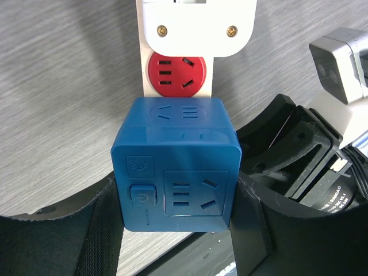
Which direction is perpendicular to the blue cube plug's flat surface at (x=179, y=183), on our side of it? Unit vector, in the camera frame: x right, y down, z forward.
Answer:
[0.04, 0.45, -0.89]
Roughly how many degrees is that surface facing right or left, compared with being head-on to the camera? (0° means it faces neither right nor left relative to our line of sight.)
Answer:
right by 2 degrees
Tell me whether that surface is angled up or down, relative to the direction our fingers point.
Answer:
up
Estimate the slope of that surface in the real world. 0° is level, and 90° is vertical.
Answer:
23 degrees
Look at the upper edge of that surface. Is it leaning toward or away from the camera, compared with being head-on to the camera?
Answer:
toward
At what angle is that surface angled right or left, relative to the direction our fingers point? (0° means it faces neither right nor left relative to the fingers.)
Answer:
right by 2 degrees
